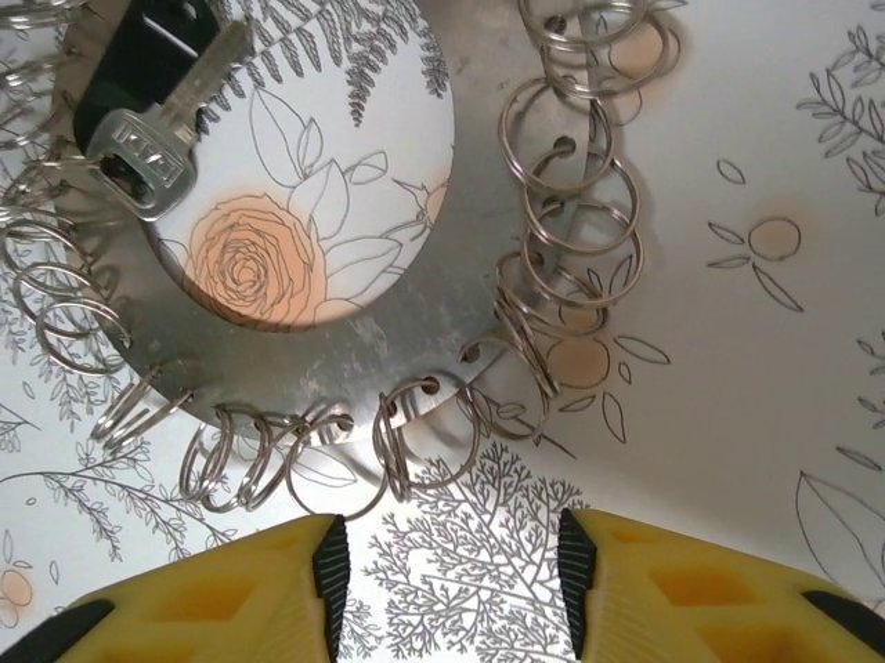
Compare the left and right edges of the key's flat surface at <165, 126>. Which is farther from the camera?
Left
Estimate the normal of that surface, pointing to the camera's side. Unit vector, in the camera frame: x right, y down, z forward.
x=-0.13, y=0.18, z=-0.98
